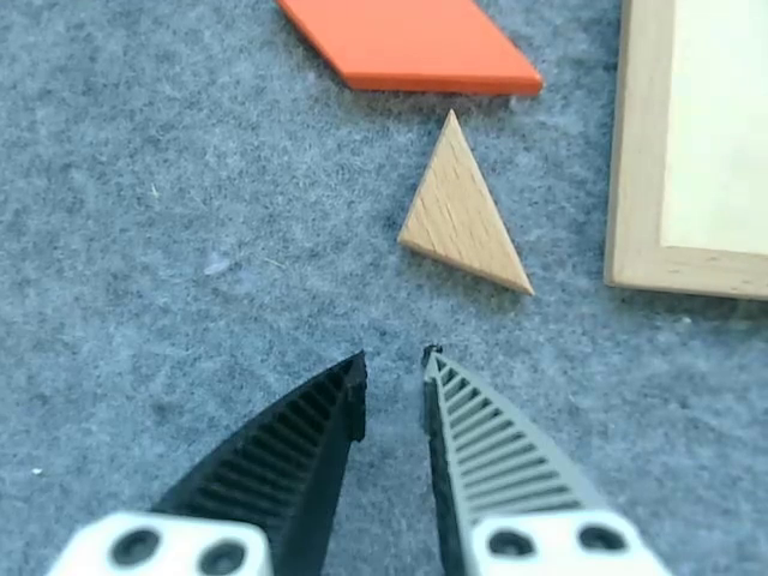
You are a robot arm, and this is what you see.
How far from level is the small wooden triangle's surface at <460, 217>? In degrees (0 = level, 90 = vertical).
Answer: 2°
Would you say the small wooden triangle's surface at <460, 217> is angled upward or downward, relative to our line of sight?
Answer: Upward
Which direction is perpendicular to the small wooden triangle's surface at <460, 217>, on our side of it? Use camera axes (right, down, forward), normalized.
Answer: x=-0.12, y=-0.08, z=-0.99
